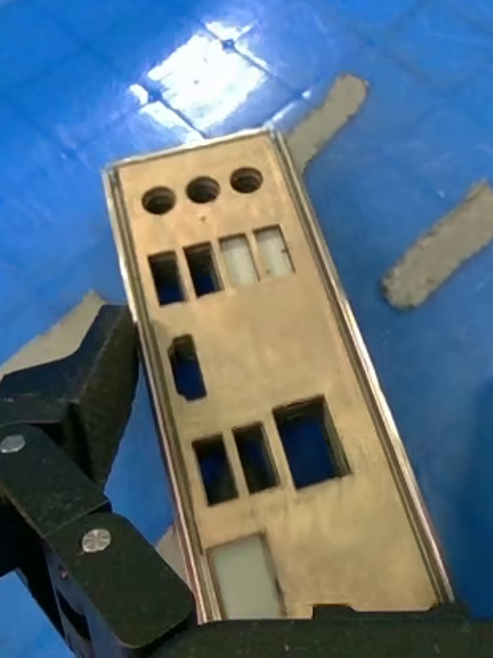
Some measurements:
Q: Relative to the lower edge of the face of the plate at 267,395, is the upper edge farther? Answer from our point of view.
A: yes
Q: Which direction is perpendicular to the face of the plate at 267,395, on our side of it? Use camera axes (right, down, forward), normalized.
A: [-0.03, -0.42, -0.91]
